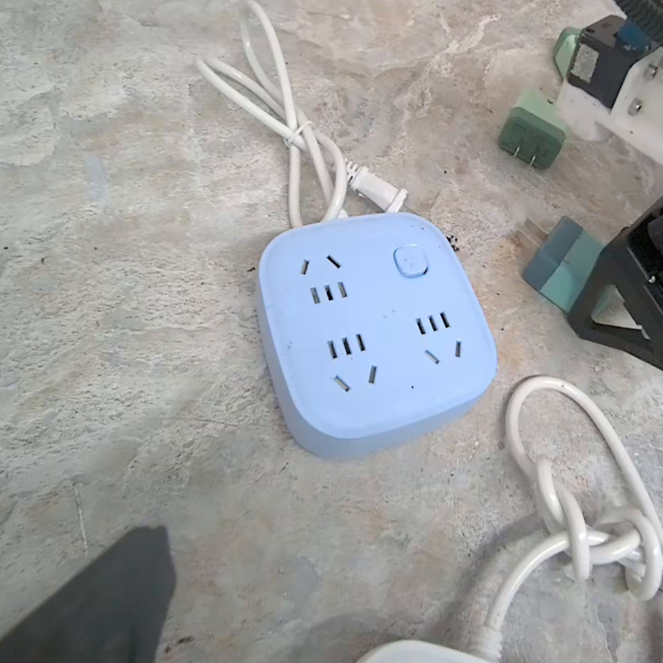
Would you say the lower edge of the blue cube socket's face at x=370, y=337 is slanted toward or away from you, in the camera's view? Toward.
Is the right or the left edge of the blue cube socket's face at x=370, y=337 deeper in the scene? Right.
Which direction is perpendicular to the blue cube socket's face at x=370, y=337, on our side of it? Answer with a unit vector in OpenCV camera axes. x=0.16, y=-0.44, z=-0.88
